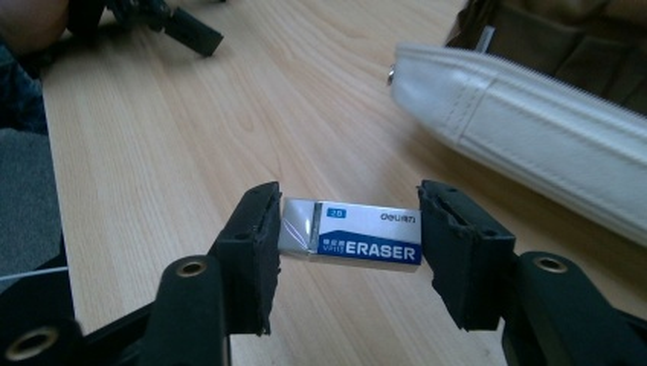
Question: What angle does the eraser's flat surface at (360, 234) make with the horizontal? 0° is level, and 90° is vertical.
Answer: 11°

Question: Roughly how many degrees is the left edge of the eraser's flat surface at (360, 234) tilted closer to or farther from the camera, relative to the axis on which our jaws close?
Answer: farther from the camera by 1°

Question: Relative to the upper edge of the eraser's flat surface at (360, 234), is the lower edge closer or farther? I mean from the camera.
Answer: closer

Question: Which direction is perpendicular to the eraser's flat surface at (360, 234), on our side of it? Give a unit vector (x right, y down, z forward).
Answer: x=-0.01, y=-0.41, z=-0.91

